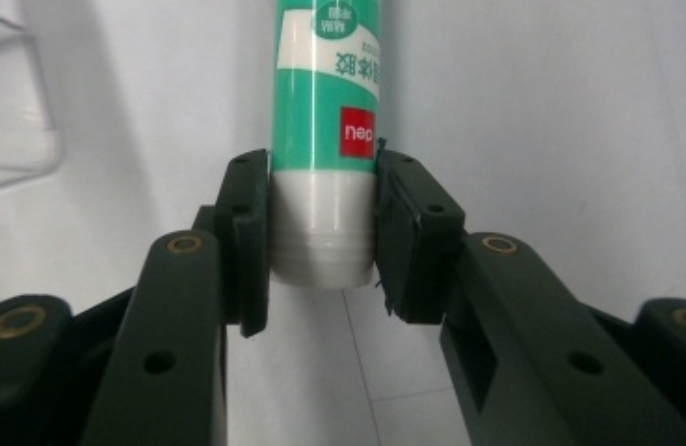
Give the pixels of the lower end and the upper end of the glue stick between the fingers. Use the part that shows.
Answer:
317,288 and 328,0
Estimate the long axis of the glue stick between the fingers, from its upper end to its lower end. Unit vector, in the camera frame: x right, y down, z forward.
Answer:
(-0.04, 1.00, 0.02)
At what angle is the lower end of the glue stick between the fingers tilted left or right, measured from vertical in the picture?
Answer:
left by 2 degrees
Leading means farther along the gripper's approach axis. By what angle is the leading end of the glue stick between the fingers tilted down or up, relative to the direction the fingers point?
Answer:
up by 74 degrees
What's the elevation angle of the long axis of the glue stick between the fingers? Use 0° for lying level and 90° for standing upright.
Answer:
2 degrees
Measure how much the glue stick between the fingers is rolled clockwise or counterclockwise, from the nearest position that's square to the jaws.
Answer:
clockwise by 2 degrees
